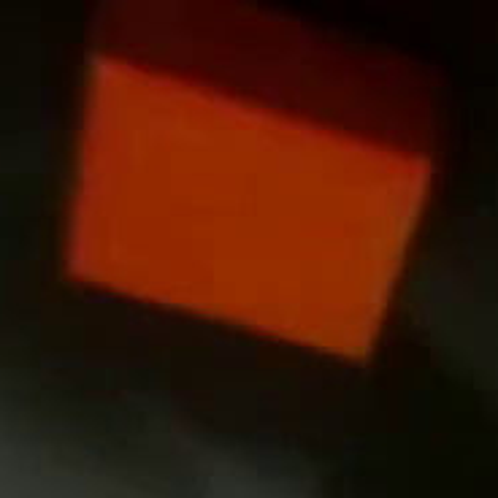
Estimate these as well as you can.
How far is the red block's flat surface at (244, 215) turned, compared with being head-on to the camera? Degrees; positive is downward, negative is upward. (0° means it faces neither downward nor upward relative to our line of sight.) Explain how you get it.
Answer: Normal (right, down, forward): (-0.07, 0.60, -0.80)
Result: 36
